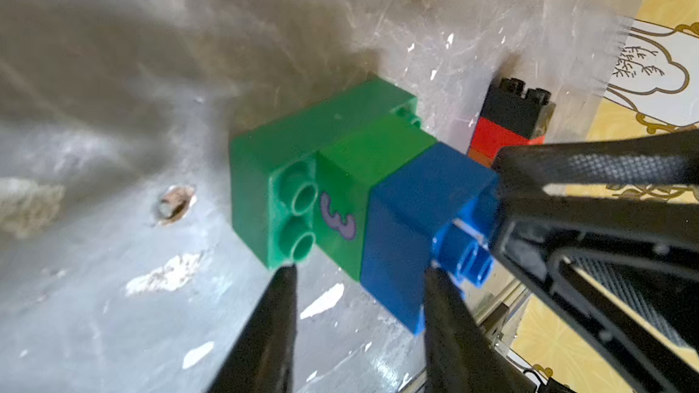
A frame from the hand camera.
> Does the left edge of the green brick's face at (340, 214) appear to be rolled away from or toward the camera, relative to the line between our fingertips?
Away from the camera.
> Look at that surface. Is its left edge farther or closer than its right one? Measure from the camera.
Farther.
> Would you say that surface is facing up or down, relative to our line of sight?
Down.
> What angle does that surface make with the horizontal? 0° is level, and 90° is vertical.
86°.
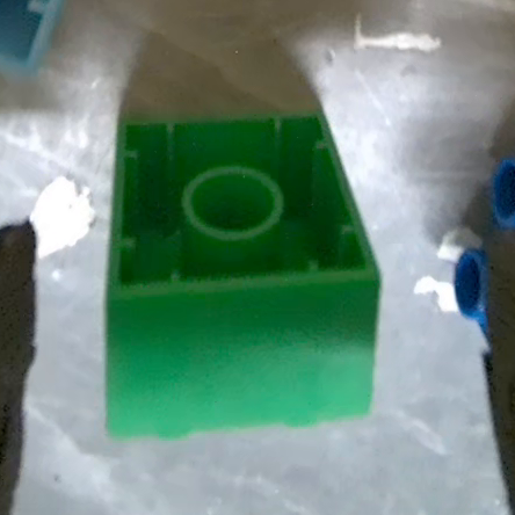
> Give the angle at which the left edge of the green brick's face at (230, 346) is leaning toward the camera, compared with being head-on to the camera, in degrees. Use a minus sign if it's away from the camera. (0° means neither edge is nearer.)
8
